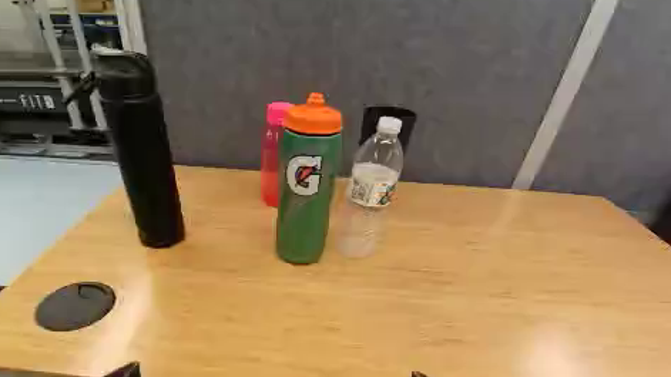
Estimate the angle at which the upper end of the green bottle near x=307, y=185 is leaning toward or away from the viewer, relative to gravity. 0 deg
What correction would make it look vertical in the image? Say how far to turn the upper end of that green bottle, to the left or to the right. Turn it 6 deg to the left
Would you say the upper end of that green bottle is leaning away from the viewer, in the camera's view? No
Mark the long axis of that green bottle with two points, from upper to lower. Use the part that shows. x=316, y=94 and x=298, y=264
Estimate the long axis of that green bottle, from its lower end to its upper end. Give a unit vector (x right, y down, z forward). [0.13, -0.92, -0.37]
